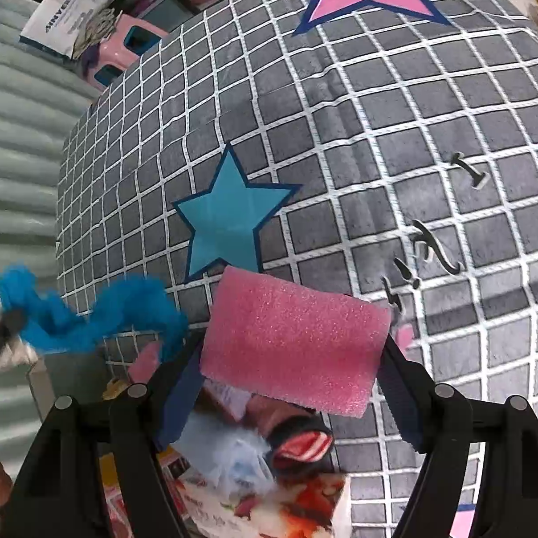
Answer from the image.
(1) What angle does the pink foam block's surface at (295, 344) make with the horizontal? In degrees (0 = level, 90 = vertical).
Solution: 22°
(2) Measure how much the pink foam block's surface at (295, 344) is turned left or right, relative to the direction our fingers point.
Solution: left by 3°
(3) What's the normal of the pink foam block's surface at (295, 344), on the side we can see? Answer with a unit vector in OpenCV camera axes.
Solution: x=-0.12, y=-0.19, z=-0.97
